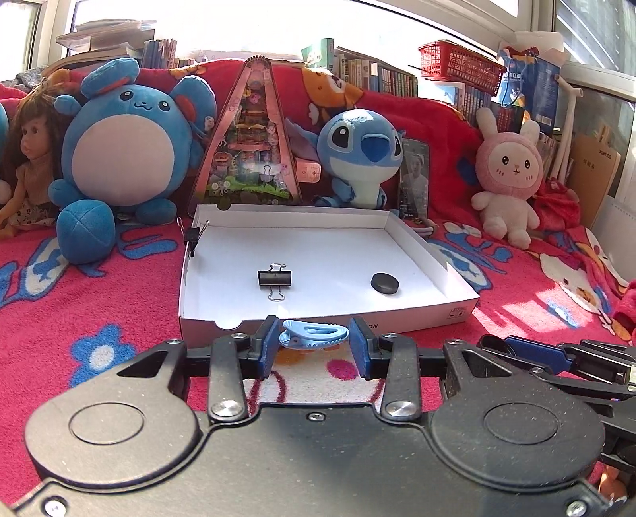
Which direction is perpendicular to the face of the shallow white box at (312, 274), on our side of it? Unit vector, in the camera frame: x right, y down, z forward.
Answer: (0.18, -0.84, -0.52)
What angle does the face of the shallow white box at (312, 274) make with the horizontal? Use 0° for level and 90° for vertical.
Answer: 1 degree
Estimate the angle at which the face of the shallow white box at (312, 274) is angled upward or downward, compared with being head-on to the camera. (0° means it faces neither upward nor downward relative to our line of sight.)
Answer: up by 55 degrees
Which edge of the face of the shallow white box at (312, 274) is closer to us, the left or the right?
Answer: left
